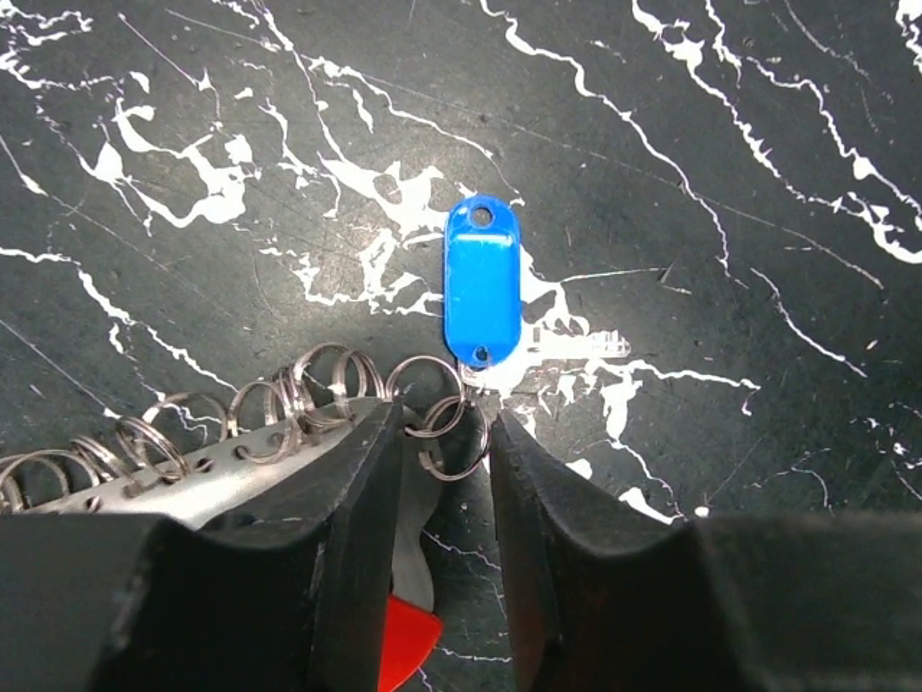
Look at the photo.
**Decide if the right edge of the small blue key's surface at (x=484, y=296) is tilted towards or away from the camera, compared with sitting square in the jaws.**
away from the camera

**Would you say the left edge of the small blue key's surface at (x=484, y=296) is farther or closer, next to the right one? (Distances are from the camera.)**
closer

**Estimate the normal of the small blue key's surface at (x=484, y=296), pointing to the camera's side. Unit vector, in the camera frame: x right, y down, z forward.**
[0.15, -0.01, -0.99]

